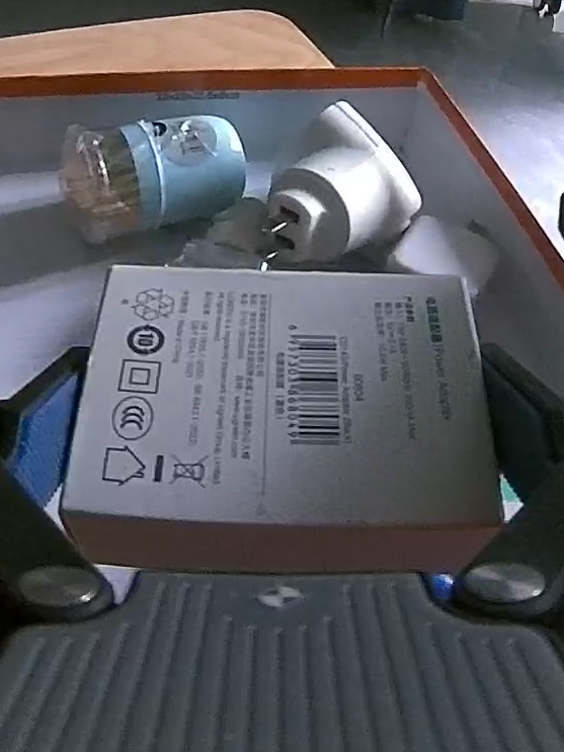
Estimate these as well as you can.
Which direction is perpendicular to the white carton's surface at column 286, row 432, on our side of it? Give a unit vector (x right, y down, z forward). x=0.00, y=-0.57, z=-0.82
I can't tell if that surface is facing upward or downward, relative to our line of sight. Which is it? upward
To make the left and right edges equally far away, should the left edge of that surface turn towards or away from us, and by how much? 0 degrees
